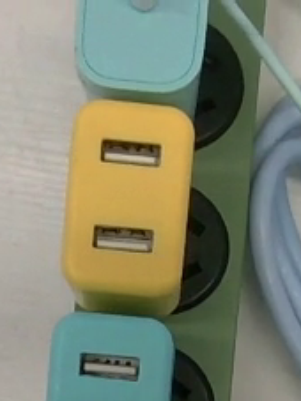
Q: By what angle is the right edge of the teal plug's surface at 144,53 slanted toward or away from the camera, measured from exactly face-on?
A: 6 degrees toward the camera
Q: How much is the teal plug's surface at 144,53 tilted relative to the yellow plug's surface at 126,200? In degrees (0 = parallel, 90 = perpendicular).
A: 1 degree
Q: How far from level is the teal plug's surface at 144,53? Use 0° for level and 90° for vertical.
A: 9 degrees
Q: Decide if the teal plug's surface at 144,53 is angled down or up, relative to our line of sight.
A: Up
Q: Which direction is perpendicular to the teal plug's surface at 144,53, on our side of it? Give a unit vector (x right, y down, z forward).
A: [-0.08, -0.25, -0.97]
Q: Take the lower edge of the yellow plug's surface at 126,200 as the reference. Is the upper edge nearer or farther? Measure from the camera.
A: Farther
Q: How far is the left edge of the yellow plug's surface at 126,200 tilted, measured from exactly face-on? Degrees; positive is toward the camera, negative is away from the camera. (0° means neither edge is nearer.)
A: -6
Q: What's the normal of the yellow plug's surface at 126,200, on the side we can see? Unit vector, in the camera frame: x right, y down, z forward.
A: [-0.07, -0.25, -0.97]
